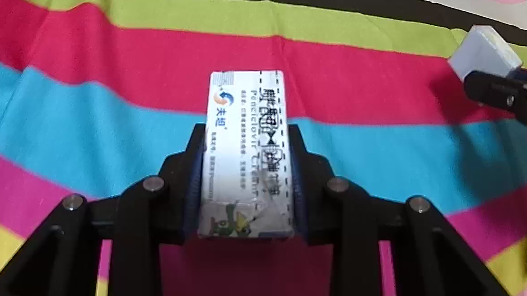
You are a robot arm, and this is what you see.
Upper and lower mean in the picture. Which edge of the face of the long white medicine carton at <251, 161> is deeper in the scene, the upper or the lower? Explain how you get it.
Normal (right, down, forward): [0.04, -0.39, -0.92]
Result: Upper

